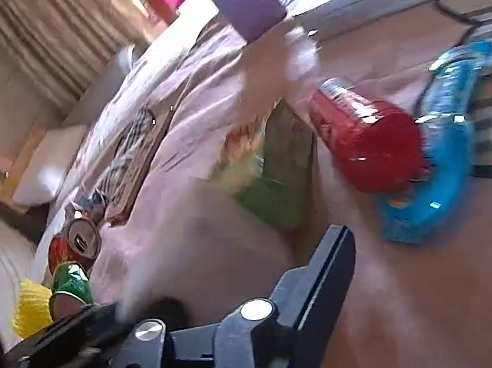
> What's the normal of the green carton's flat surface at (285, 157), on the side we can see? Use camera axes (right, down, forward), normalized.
(0.72, -0.39, -0.58)
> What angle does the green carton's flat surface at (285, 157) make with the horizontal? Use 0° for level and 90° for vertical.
86 deg
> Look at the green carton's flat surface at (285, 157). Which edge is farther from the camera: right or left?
right
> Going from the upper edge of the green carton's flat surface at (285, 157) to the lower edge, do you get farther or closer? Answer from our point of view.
closer
